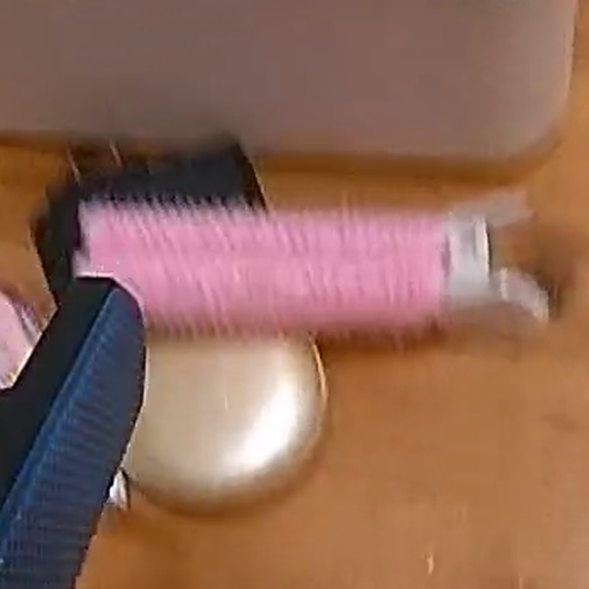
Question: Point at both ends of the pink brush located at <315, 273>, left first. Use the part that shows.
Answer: <78, 265> and <553, 272>

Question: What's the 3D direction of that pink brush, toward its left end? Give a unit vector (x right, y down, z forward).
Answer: x=-1.00, y=-0.01, z=-0.07

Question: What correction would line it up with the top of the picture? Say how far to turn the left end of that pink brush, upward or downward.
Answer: turn it downward by 1°

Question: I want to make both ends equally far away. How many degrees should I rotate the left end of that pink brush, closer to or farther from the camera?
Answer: turn it farther from the camera by 5°

